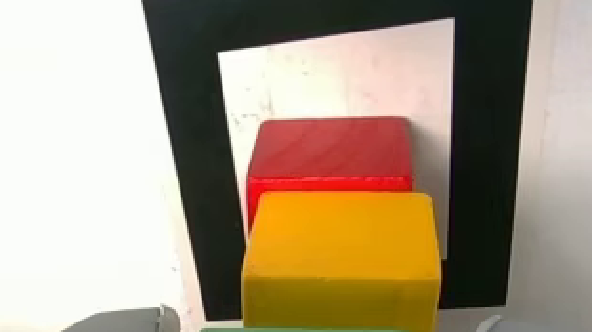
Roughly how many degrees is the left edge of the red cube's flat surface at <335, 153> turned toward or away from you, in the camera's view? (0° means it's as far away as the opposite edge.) away from me by 2°
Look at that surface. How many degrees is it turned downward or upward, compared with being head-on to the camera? upward by 66°
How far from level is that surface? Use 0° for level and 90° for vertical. 88°
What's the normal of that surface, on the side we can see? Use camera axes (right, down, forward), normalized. (-0.04, -0.91, -0.42)
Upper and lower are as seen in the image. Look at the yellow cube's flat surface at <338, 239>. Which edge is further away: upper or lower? the upper edge
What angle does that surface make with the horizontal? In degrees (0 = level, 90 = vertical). 87°
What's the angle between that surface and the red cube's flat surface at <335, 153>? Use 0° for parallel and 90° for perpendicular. 2°
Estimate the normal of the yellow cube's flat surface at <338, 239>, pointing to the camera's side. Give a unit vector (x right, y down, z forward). (-0.01, -0.90, -0.43)
